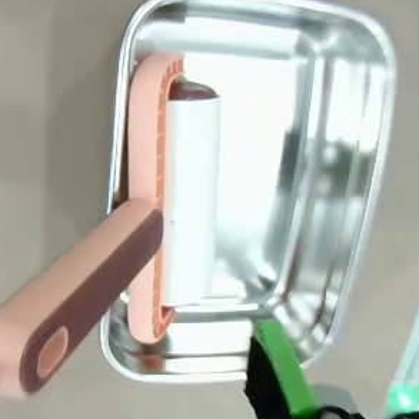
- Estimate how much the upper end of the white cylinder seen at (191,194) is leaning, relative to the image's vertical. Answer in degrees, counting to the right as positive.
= 1
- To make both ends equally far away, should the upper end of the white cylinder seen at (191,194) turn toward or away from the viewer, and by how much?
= Turn it away from the viewer by 21 degrees
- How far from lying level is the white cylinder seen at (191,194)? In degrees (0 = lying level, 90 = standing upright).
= 1 degree
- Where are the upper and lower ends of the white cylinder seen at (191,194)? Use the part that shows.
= (192,80) and (187,307)
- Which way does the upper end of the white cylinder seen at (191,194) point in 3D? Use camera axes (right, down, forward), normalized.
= (0.04, -0.93, -0.37)
